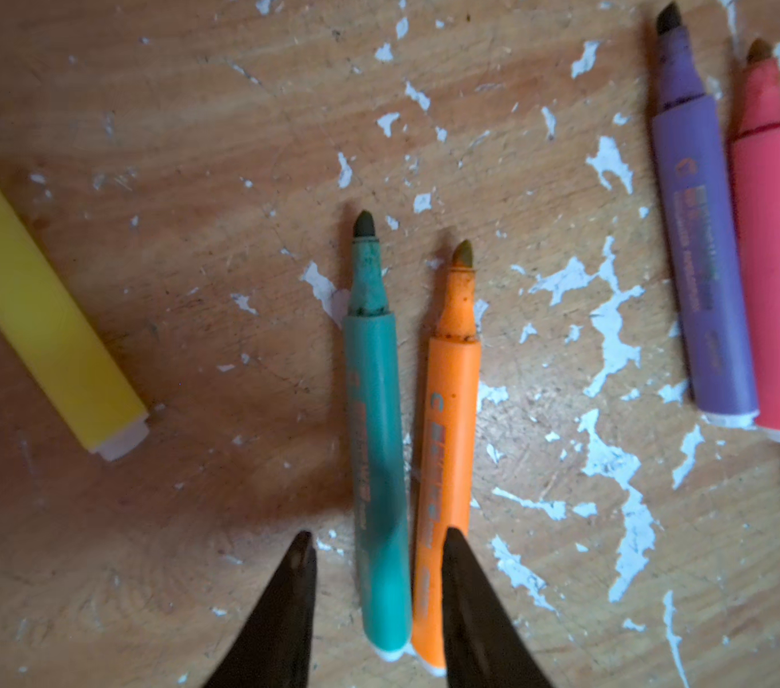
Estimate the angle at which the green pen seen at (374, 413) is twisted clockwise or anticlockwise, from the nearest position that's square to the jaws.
4° anticlockwise
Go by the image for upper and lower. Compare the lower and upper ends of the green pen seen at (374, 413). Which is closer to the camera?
upper
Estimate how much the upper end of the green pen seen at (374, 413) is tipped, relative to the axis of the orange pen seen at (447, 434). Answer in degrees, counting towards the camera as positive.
0
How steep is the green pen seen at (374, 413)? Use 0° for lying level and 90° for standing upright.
1°
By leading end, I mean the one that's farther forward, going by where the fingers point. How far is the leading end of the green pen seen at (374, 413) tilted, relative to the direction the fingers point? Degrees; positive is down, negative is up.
-71
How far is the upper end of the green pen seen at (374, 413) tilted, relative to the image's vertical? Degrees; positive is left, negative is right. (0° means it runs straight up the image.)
3
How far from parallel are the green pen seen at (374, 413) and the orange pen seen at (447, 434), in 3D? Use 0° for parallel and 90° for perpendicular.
8°
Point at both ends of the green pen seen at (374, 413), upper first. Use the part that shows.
(362, 211) and (389, 661)
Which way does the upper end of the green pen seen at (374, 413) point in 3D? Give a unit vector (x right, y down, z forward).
x=-0.05, y=-0.99, z=-0.16
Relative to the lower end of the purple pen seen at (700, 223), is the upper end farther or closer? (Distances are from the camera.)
closer
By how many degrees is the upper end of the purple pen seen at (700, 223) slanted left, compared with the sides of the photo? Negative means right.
8
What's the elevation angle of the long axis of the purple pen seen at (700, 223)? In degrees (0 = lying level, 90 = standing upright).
0°
